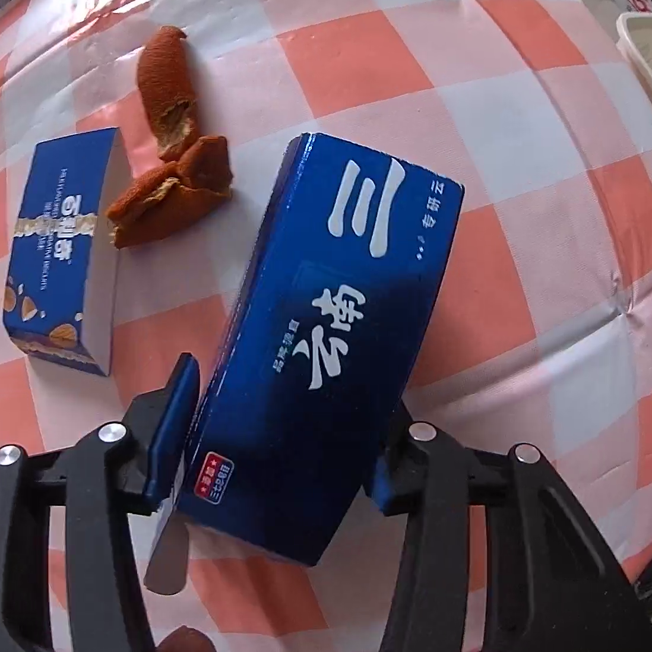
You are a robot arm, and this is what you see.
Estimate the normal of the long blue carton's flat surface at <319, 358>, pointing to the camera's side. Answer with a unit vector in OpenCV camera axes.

(0.10, 0.10, -0.99)

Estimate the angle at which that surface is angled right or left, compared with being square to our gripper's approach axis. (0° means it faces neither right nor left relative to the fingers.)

left by 5°

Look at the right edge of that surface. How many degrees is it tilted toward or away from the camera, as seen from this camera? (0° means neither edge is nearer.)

away from the camera by 5°

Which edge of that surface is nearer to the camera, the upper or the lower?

the upper edge

